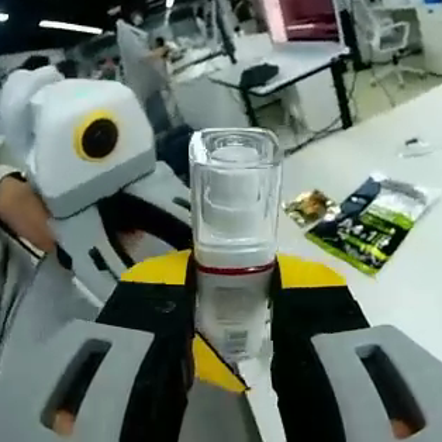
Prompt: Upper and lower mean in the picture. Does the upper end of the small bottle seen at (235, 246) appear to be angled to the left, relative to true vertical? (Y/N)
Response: N

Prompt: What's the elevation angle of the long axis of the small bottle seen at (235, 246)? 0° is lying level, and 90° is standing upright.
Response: 68°

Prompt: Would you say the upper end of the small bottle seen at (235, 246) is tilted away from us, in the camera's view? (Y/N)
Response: N

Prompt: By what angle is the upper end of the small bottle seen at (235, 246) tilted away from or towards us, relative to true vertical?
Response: away by 5°

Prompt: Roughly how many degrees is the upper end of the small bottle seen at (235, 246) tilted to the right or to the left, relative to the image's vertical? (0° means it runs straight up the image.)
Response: right by 3°

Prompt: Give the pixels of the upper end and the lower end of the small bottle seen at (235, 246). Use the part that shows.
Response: (240, 128) and (228, 362)

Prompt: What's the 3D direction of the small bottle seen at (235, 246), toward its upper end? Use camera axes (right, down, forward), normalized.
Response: x=0.03, y=-0.88, z=-0.47

